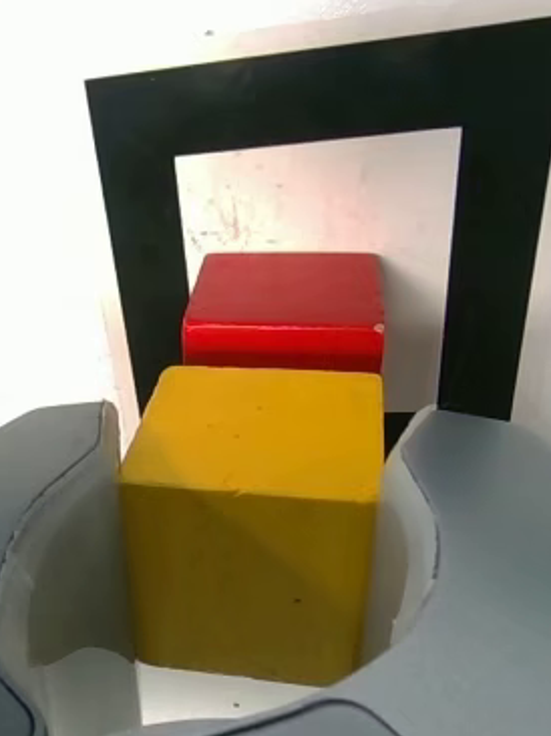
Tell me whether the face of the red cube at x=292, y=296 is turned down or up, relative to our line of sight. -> up
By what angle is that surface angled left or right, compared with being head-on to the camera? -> right by 4°
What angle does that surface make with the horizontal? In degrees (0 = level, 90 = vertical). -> 90°
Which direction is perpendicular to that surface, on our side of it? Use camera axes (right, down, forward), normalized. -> (0.03, -0.88, -0.48)
